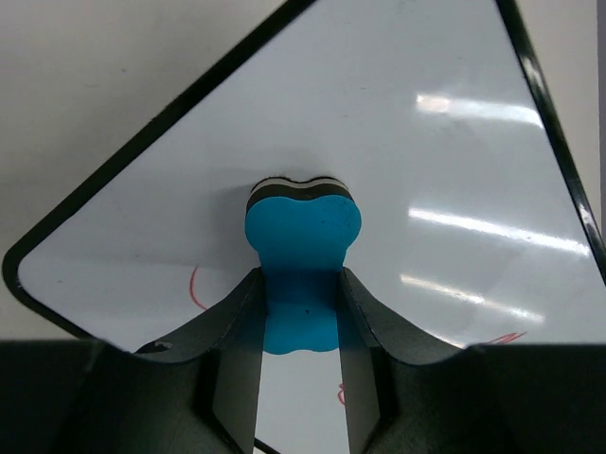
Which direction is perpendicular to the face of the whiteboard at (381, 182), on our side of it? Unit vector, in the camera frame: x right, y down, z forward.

[0.08, 0.48, -0.87]

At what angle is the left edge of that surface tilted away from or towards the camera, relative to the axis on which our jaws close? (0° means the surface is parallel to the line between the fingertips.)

Towards the camera by 5°

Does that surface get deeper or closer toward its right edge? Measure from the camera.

Deeper

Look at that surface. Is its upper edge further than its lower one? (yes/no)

No

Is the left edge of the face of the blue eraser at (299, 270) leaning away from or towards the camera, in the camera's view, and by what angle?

Towards the camera by 2°

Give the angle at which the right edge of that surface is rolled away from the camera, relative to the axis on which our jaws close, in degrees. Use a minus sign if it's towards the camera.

3

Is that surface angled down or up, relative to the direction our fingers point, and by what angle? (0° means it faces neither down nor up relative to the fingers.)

Up by 25°

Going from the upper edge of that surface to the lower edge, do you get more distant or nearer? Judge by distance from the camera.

More distant

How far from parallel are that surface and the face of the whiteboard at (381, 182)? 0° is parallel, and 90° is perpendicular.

5°

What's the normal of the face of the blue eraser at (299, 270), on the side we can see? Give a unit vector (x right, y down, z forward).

[0.03, 0.43, -0.90]

